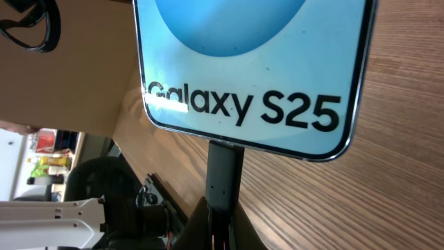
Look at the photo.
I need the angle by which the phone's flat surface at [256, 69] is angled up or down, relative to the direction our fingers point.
Up by 7°.

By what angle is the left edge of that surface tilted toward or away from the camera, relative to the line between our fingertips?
Away by 29°.

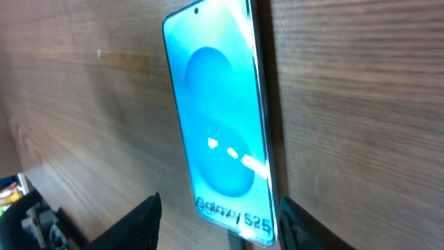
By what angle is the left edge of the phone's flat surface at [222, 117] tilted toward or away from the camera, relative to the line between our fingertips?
Away by 40°.

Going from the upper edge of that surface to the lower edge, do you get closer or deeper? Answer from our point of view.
Deeper.

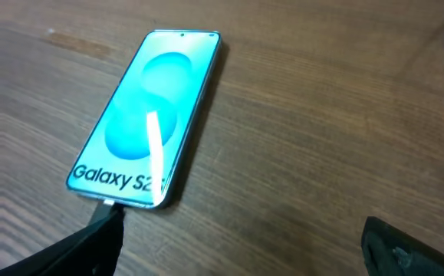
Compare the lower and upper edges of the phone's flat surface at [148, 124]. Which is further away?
Upper.

